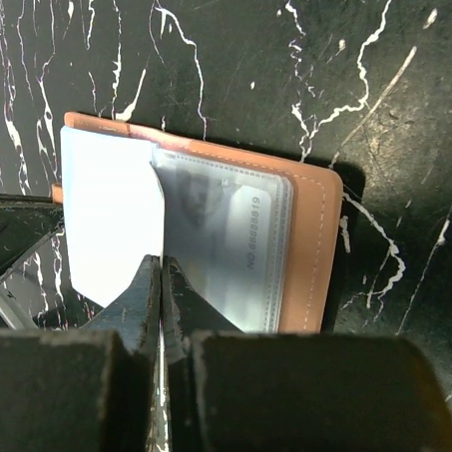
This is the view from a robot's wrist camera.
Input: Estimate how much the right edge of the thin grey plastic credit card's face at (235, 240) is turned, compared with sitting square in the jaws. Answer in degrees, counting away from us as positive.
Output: -43
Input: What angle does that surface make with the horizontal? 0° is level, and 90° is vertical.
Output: 6 deg
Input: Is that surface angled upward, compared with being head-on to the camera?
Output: No
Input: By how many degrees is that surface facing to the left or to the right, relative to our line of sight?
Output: 35 deg left
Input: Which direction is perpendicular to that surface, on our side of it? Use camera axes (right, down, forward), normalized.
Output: [-0.58, 0.22, -0.79]
